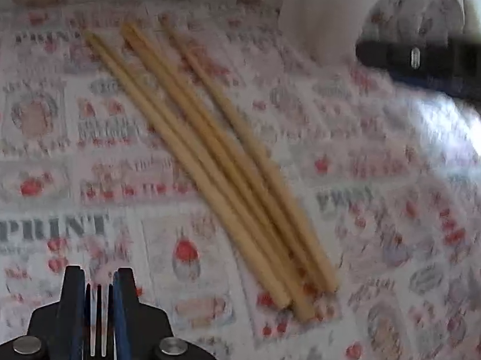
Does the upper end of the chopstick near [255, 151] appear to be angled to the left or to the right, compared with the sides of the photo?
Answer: left
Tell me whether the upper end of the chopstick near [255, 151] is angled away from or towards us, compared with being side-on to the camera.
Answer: away
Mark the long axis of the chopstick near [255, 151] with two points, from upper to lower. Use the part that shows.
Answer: [160, 20] and [331, 293]
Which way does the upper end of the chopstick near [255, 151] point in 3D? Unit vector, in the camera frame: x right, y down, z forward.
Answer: (-0.45, -0.79, 0.41)
